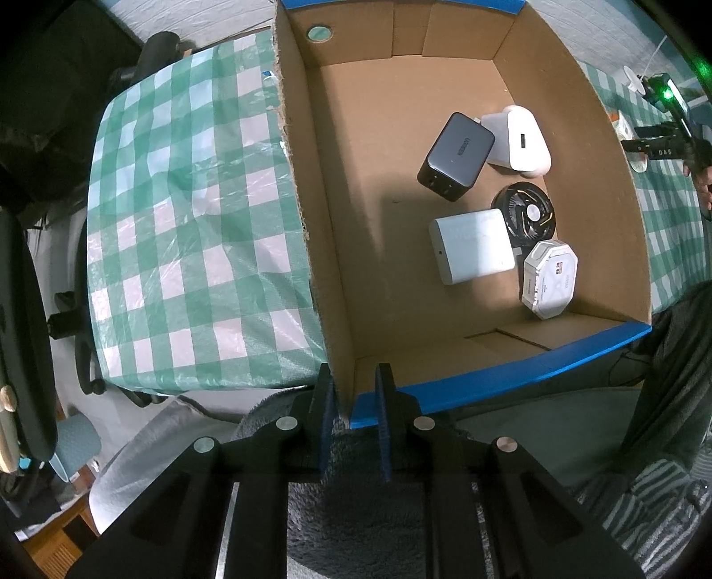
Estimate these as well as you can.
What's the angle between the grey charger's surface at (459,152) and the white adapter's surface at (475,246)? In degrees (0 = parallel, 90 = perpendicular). 2°
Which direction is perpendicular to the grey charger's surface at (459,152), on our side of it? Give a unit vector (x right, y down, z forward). [-0.06, 0.02, -1.00]
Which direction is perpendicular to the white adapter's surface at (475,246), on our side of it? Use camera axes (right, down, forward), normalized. [-0.03, 0.02, -1.00]
